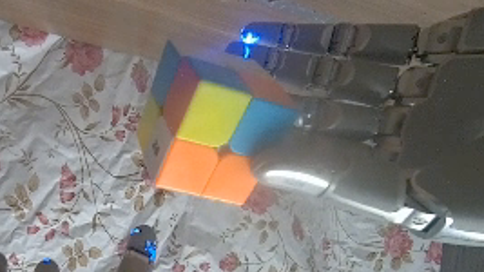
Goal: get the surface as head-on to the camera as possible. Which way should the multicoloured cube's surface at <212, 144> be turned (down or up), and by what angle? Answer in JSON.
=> {"turn": "up", "degrees": 29}
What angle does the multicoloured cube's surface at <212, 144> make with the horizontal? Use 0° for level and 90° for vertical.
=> 59 degrees
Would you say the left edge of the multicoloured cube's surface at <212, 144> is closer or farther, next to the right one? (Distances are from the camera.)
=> Closer
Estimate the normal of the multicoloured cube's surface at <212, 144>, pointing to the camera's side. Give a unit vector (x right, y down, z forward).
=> [0.34, 0.45, -0.83]
